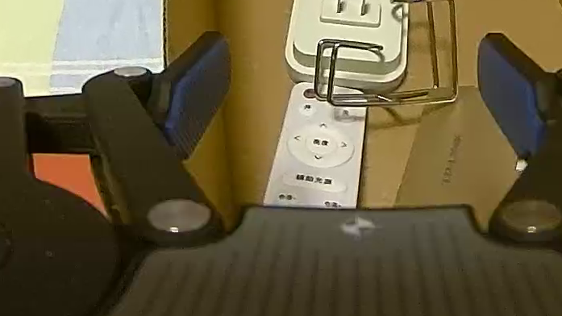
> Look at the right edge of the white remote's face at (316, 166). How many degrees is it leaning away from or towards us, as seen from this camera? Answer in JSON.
{"direction": "away", "degrees": 3}
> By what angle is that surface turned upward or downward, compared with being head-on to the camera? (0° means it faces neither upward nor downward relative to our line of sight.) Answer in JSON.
{"direction": "up", "degrees": 41}
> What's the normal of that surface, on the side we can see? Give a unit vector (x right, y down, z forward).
x=0.01, y=-0.67, z=-0.74
